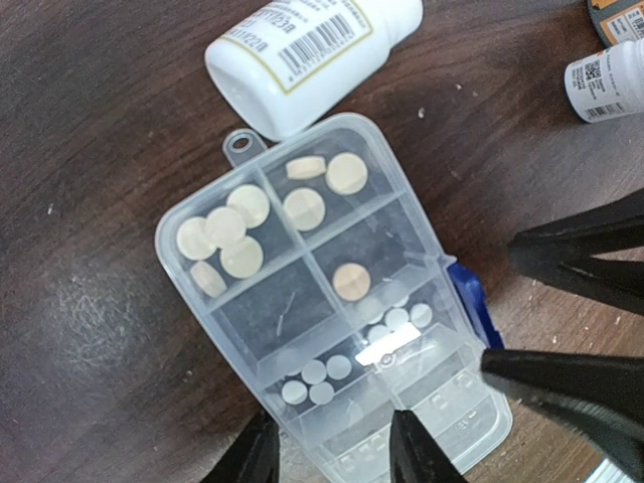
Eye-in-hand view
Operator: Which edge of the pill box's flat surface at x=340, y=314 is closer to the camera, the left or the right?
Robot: Left.
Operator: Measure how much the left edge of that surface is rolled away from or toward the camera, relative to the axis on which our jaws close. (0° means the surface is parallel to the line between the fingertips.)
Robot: Toward by 13°.
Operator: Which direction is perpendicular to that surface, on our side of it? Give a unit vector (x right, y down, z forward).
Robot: x=0.19, y=0.04, z=-0.98
